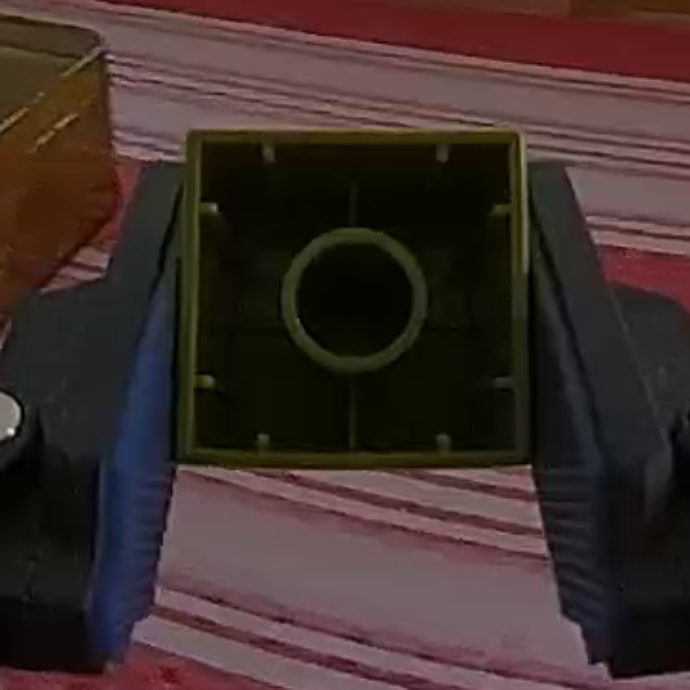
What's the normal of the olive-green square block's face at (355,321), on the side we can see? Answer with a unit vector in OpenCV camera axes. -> (-0.11, 0.01, -0.99)
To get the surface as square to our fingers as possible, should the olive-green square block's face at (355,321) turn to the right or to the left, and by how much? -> turn it right by 8°
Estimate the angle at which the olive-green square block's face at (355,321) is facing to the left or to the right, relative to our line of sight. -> left by 6°
